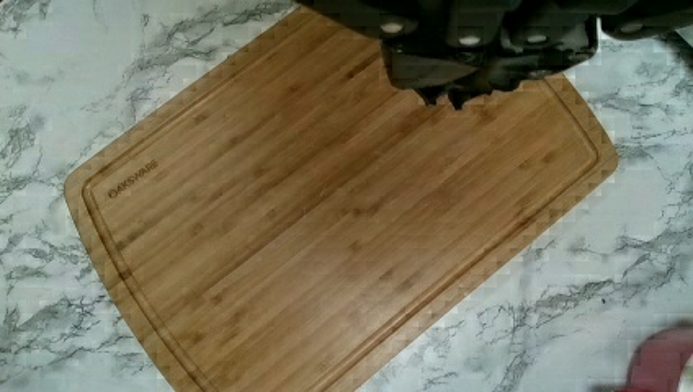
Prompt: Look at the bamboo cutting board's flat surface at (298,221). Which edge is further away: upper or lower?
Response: Upper.

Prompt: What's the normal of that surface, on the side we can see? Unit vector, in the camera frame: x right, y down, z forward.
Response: [-0.06, -0.20, -0.98]

